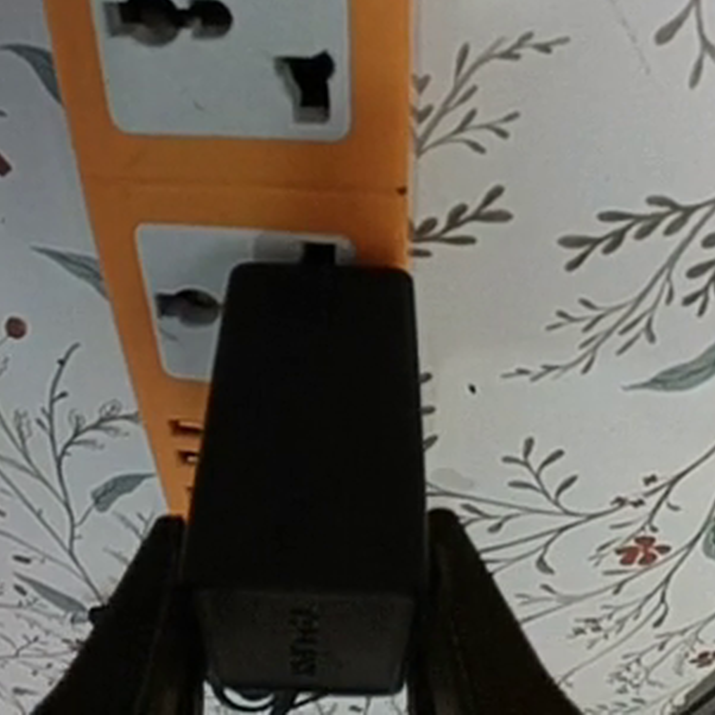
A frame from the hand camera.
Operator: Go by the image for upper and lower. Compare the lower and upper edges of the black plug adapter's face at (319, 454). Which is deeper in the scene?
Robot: The upper edge.
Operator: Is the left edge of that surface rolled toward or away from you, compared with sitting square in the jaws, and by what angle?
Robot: Away from me by 1 degree.
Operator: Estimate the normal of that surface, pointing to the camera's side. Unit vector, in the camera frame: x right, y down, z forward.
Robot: x=0.03, y=-0.63, z=-0.78
